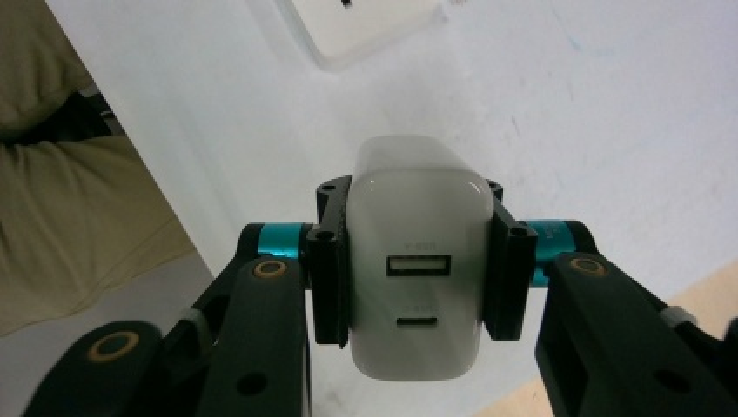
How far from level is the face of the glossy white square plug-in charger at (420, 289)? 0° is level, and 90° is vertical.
14 degrees
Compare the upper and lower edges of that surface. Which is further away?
the lower edge
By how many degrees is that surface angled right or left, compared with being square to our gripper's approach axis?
left by 1 degree
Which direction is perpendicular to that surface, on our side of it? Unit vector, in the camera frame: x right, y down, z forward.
(-0.02, 0.28, -0.96)
